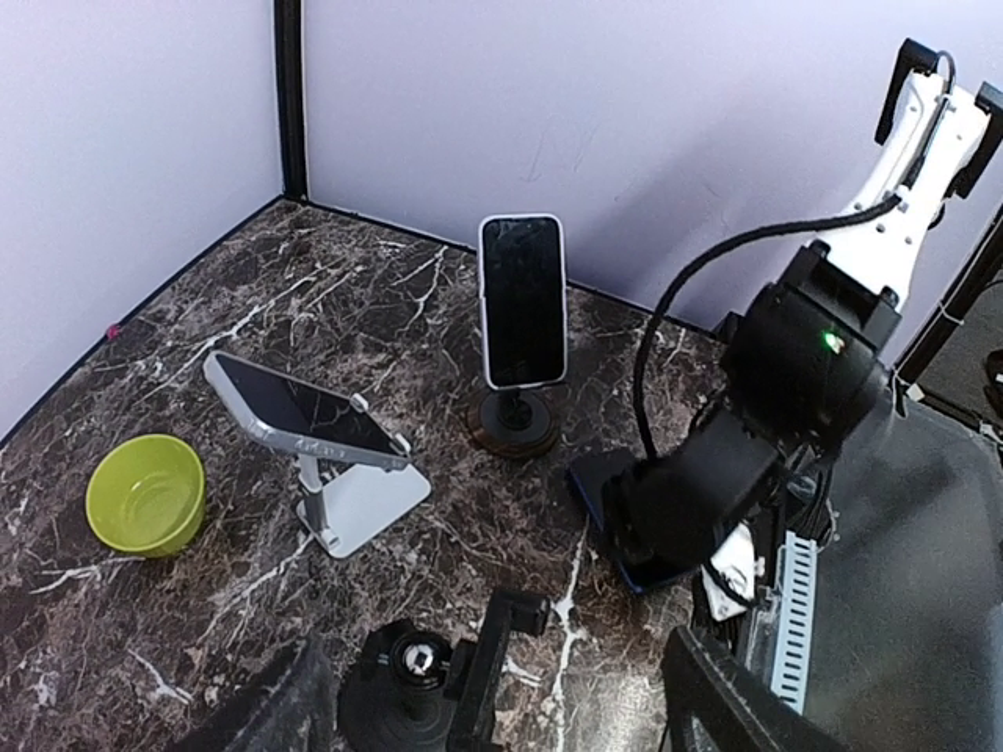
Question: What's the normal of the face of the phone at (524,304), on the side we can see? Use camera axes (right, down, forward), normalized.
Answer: (0.24, 0.26, -0.94)

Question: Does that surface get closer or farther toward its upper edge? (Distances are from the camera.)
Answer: closer

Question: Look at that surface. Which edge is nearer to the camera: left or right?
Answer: the left edge

